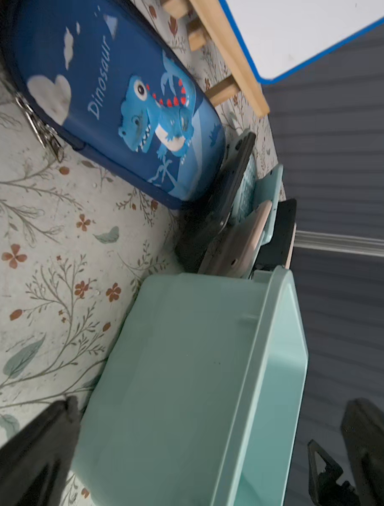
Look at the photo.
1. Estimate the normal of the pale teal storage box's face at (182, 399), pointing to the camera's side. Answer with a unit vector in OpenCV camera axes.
(-0.49, -0.57, -0.66)
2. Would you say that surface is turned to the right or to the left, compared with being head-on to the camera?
Left.
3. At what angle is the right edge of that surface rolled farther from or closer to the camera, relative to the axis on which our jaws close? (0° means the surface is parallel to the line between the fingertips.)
Closer by 27 deg.
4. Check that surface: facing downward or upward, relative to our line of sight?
Up.
